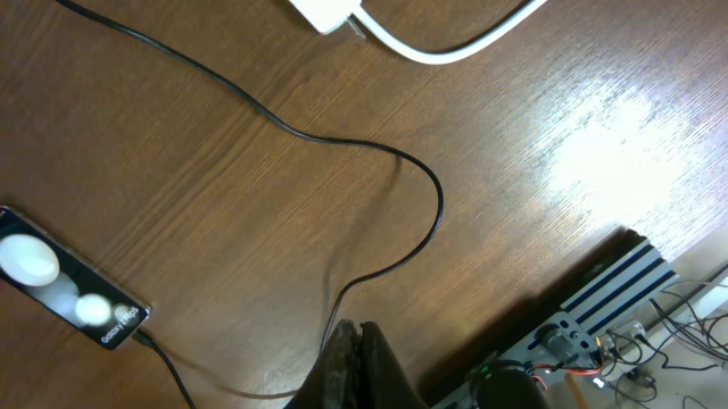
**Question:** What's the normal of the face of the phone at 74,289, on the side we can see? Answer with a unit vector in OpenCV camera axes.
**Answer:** x=0.03, y=0.32, z=-0.95

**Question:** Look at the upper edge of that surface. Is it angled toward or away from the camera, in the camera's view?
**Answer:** toward the camera

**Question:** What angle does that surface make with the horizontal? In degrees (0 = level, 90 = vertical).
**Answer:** 1 degree

